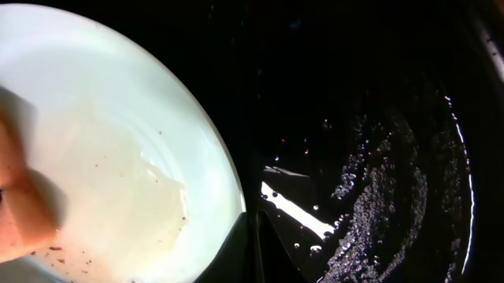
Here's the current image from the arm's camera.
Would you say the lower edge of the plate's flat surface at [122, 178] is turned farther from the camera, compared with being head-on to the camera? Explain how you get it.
Normal (right, down, forward): (-0.16, 0.28, -0.95)
Result: yes
